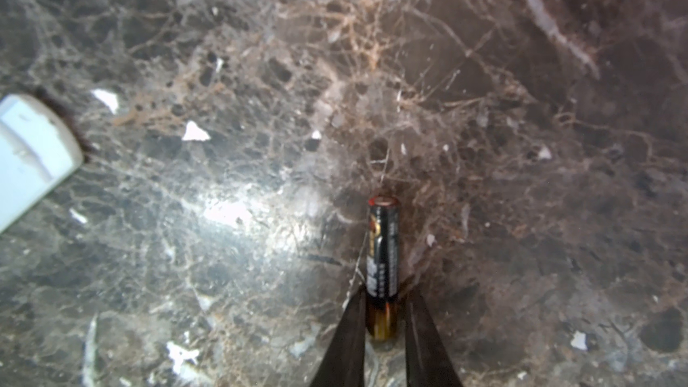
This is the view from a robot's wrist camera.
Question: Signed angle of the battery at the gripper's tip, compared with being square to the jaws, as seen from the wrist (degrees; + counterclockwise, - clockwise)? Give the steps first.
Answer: Ends: upper x=382, y=195; lower x=381, y=340
Axis, lower to upper (right, down, forward): x=-0.02, y=-0.97, z=-0.23
Fingers: x=0.11, y=-0.57, z=0.82
Result: -1

